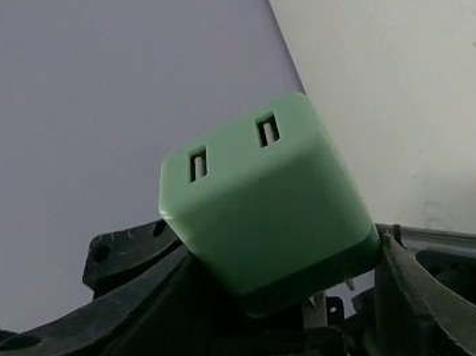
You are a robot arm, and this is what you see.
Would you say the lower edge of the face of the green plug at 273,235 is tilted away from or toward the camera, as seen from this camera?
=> away
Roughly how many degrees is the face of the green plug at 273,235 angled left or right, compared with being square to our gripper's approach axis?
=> 12 deg right
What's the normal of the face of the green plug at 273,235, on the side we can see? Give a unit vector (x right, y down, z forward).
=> [0.07, 0.55, -0.83]
